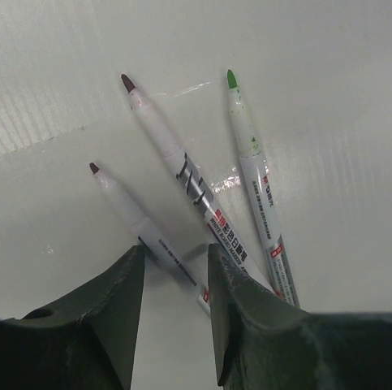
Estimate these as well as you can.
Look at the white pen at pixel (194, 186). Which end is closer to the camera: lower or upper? upper
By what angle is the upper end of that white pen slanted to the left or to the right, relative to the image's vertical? left by 34 degrees
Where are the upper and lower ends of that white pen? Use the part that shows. (120, 76) and (266, 294)
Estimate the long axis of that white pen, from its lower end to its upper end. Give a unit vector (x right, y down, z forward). x=-0.53, y=-0.79, z=-0.30
